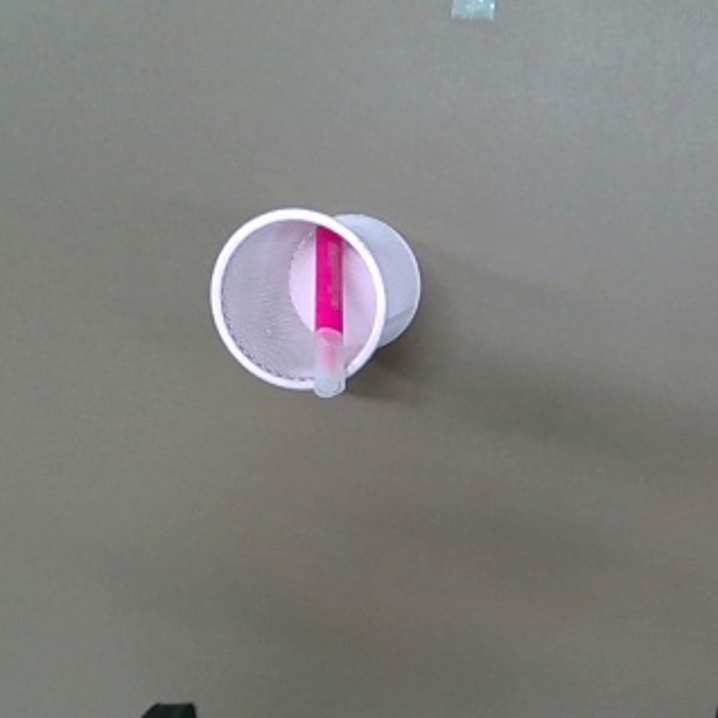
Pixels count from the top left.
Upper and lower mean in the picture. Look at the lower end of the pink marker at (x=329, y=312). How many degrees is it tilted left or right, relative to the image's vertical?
0 degrees.

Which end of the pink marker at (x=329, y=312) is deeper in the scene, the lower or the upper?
The upper end.

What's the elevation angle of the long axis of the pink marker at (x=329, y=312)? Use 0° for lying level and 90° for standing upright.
52 degrees.

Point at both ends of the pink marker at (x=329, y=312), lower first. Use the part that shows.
(x=328, y=396) and (x=329, y=227)

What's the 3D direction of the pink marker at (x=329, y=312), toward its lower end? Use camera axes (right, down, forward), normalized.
[0.02, 0.71, -0.71]

